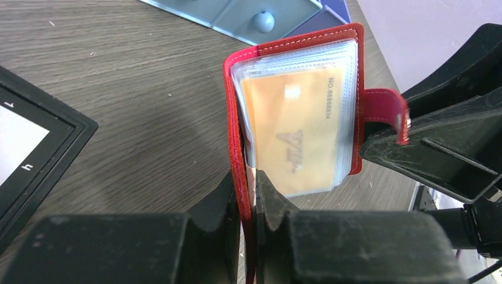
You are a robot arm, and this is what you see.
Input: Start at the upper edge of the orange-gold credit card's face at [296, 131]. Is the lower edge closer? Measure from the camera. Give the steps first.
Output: Normal (right, down, forward): x=0.17, y=0.49, z=-0.85
Result: nope
